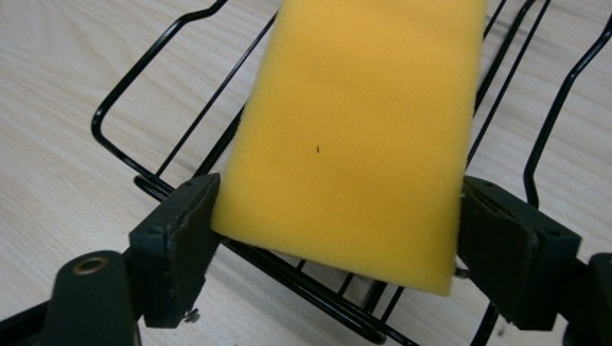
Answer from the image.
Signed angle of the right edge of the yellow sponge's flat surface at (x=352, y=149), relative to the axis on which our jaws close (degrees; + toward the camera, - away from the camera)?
1
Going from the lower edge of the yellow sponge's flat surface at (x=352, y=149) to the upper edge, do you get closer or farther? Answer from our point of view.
Farther
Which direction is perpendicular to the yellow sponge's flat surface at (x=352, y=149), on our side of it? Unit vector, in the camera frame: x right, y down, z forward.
[0.00, -0.16, -0.99]
